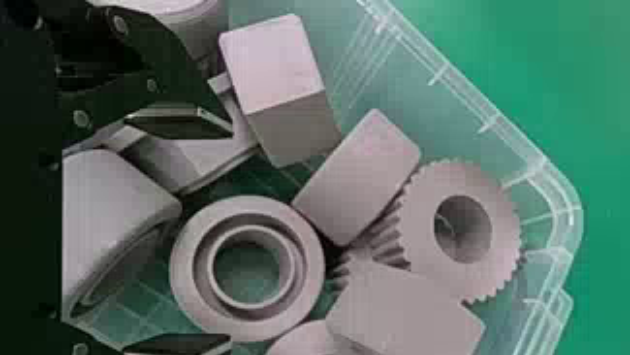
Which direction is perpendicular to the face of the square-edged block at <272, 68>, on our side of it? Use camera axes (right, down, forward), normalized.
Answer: [-0.11, -0.20, -0.97]
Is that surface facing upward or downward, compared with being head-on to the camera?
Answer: Upward
